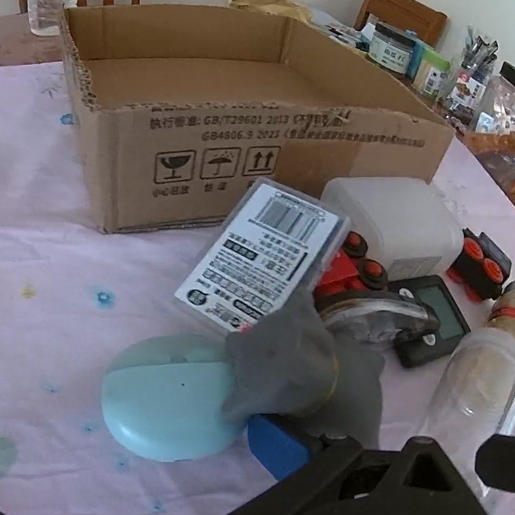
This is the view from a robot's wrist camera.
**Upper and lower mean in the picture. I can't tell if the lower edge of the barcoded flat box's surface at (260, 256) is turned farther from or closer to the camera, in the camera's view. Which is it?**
closer

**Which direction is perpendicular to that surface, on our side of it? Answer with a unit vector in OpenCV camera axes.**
[-0.06, -0.55, -0.83]

